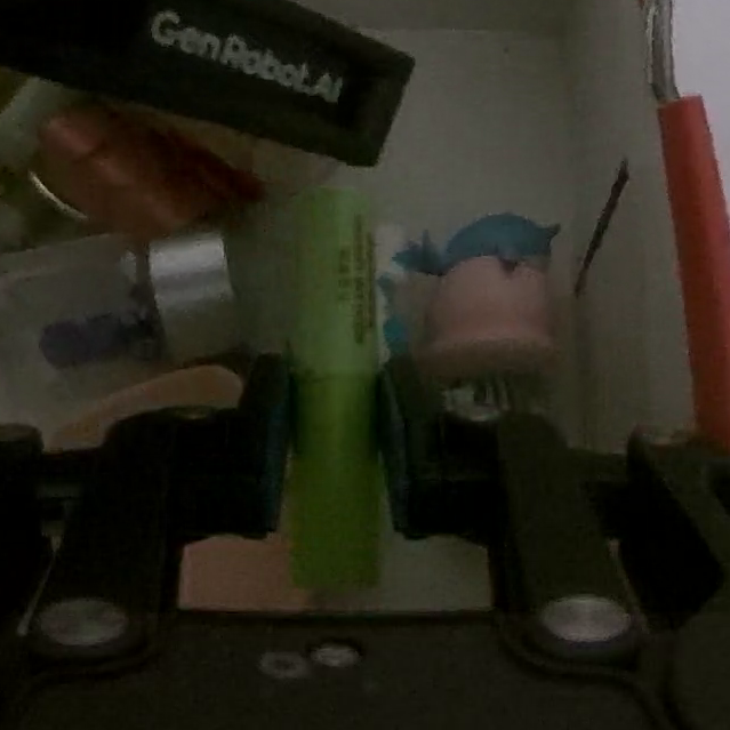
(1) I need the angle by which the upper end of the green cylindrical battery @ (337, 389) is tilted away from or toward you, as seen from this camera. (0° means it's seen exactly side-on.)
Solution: 22 degrees away from me.
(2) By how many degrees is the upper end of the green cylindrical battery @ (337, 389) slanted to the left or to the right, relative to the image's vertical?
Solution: 1 degree to the left.
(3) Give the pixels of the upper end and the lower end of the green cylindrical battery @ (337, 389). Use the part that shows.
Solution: (335, 189) and (339, 588)
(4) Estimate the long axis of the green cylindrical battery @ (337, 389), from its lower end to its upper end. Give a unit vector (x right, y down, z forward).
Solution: (-0.02, -0.93, 0.38)
